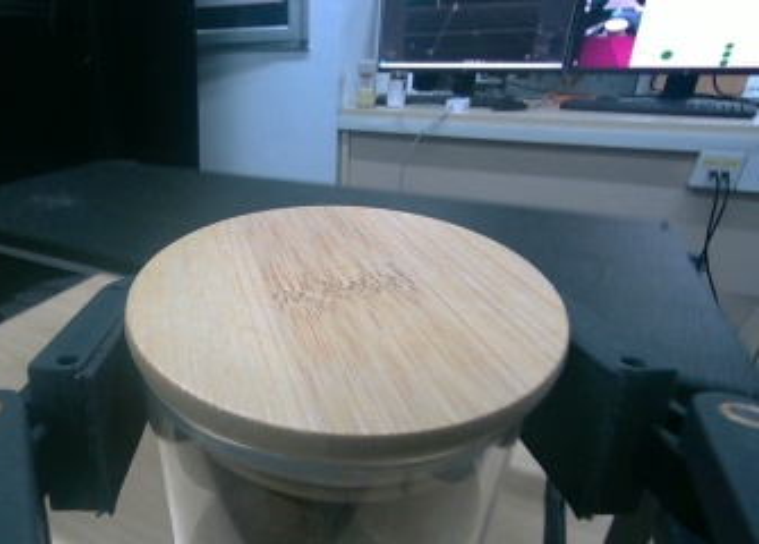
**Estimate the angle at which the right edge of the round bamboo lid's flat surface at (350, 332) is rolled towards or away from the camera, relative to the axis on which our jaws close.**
0°.

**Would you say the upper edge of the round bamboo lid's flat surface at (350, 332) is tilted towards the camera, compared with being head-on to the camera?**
No.

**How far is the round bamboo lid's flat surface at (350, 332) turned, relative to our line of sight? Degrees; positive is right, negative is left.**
8

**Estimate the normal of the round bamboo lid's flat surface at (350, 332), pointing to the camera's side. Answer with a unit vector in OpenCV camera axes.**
(0.11, -0.86, -0.49)

